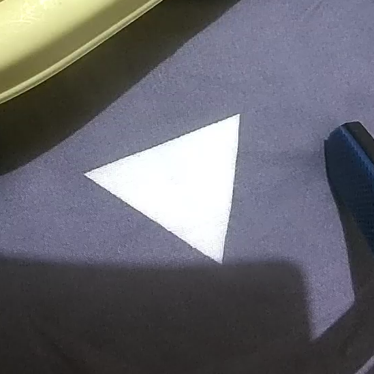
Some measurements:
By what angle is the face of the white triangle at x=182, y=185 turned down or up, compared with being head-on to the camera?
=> Up by 12°
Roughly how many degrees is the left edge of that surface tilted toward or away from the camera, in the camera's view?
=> Toward by 10°
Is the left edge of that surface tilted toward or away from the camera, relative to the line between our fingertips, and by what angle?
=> Toward by 7°
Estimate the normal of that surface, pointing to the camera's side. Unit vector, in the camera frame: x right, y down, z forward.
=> x=0.18, y=-0.20, z=-0.96
